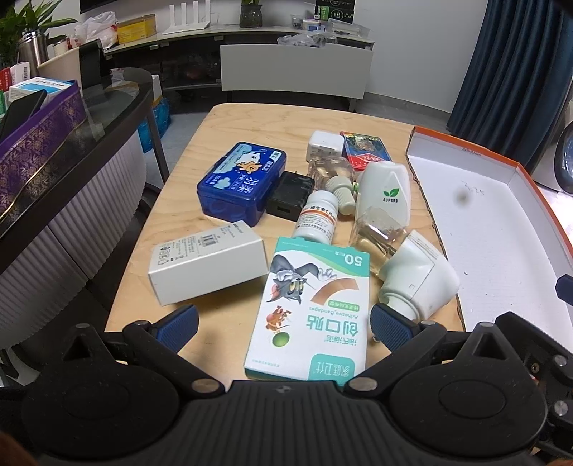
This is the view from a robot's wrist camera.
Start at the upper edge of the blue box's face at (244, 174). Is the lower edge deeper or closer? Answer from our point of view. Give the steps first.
Normal (right, down, forward): [0.08, -0.66, -0.75]
Result: Closer.
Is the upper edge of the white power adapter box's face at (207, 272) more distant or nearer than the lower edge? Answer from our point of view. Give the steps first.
Normal (right, down, forward): [0.33, 0.24, -0.91]
Result: Nearer.
